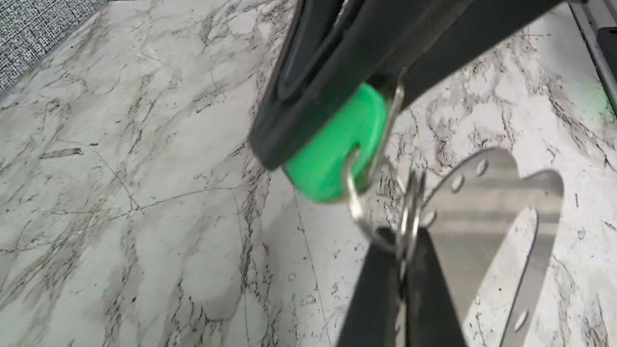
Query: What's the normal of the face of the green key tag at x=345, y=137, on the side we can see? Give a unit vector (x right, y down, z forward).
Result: (-0.65, -0.23, -0.72)
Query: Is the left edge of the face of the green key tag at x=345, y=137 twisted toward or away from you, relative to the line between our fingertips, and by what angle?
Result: away by 31°
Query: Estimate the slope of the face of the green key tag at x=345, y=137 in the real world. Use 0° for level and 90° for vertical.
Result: 34°
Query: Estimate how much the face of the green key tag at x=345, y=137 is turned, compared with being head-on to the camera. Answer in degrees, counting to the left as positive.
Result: 38
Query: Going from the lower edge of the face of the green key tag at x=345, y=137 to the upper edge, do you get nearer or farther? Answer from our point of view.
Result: farther
